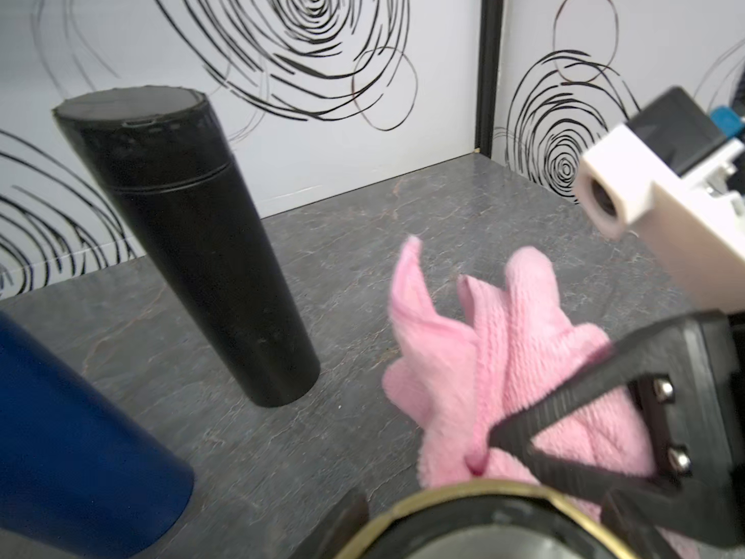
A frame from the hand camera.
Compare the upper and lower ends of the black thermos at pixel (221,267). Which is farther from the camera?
The lower end.
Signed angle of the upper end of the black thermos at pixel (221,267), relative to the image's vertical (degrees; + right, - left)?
-31
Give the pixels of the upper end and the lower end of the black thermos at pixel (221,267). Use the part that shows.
(112,88) and (300,397)
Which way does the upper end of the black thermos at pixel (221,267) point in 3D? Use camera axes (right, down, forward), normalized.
(-0.18, -0.76, -0.63)
